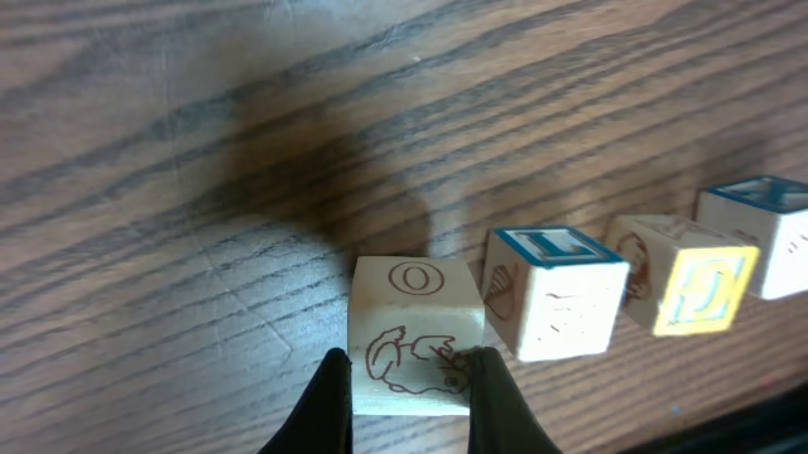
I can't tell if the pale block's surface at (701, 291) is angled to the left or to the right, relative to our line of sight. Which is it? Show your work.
Normal (right, down, forward): (0.20, 0.33, -0.92)
Result: right
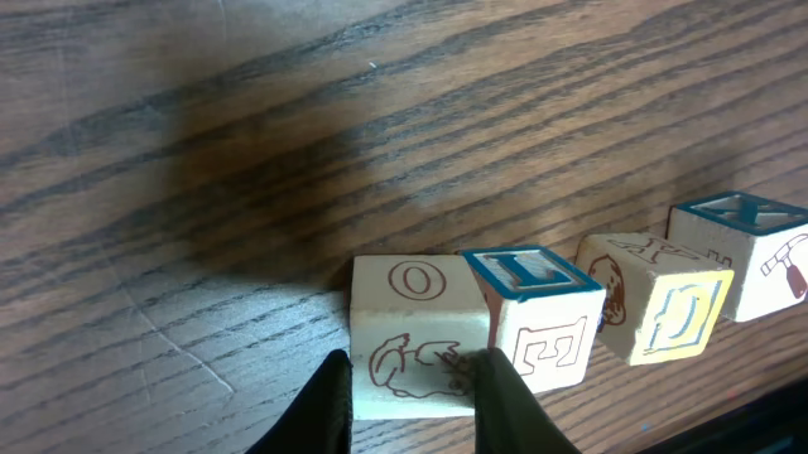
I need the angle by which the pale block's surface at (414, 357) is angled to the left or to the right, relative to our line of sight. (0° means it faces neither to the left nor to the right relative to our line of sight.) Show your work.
Normal (right, down, forward): (0.07, 0.24, -0.97)
Result: right by 6 deg
